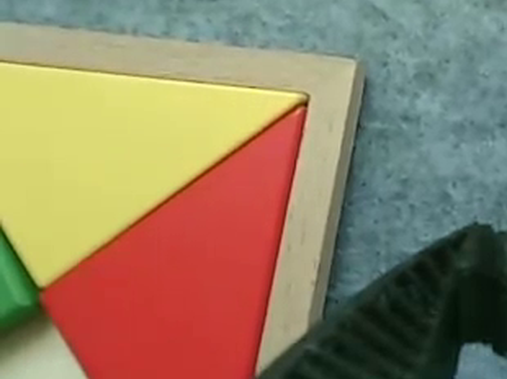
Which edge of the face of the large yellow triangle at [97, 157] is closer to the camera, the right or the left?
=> right
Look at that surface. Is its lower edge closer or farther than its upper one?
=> closer
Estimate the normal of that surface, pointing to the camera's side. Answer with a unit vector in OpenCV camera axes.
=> x=-0.38, y=-0.16, z=-0.91
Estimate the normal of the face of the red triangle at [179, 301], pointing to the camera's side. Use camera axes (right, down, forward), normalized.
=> x=-0.35, y=-0.13, z=-0.93
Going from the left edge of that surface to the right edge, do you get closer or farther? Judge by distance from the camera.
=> closer
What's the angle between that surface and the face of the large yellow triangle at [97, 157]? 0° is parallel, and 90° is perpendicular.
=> 2 degrees
